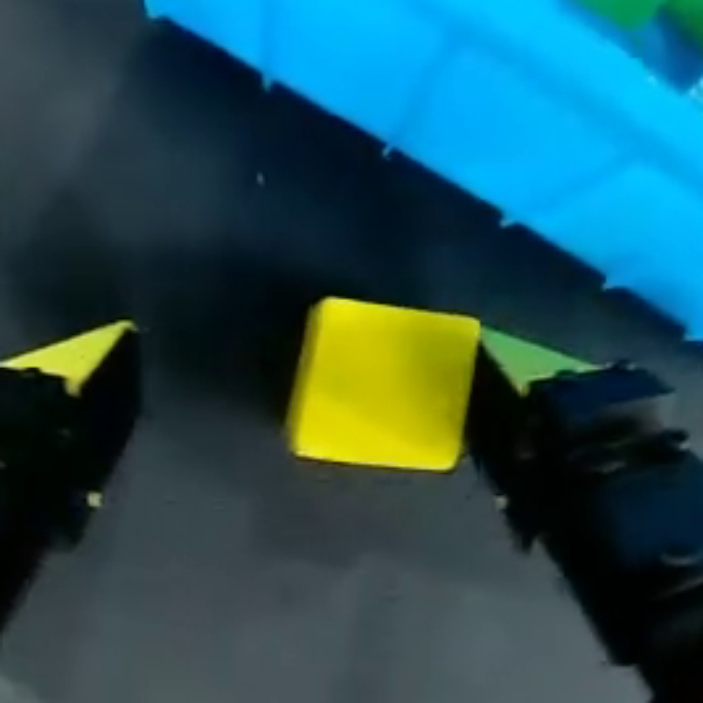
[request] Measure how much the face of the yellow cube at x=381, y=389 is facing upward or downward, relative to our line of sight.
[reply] 7° downward
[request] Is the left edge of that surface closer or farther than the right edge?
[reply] closer
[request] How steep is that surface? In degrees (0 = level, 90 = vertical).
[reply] 2°
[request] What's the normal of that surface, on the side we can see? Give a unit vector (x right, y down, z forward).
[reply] [0.16, 0.04, -0.99]
